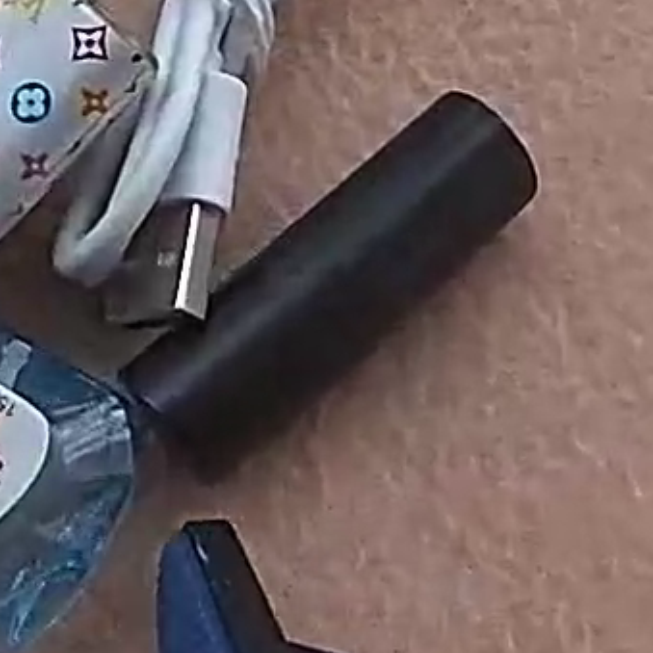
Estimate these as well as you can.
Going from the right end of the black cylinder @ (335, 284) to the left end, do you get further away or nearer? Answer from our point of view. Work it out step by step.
Ends: left (155, 440); right (509, 123)
Axis, right to left (right, down, forward): x=-0.73, y=0.64, z=-0.21
Result: nearer
